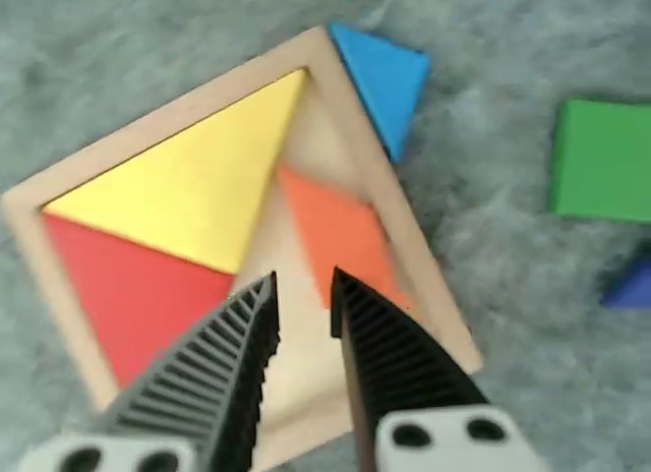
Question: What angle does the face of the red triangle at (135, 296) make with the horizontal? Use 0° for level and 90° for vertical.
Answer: 1 degree.

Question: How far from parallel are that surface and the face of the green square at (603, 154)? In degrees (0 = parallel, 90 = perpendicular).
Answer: 8 degrees.

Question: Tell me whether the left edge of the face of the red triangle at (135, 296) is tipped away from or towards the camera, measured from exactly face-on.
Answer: Away from the camera.

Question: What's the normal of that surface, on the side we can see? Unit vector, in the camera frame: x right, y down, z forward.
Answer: [-0.08, 0.05, -1.00]

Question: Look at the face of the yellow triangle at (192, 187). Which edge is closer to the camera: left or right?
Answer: The right edge.

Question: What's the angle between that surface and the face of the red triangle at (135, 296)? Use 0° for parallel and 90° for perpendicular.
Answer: 3 degrees.

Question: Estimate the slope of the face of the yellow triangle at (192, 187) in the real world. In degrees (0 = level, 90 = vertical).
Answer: 3 degrees.

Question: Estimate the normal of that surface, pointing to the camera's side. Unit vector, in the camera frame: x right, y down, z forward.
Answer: [-0.07, 0.10, -0.99]

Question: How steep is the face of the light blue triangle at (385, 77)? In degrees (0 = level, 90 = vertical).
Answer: 8 degrees.

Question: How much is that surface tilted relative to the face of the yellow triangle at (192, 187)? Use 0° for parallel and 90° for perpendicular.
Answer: 8 degrees.

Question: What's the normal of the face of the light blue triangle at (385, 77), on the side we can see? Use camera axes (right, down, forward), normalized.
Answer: [-0.18, 0.16, -0.97]

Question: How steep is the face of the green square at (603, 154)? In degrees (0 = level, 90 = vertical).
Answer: 7 degrees.

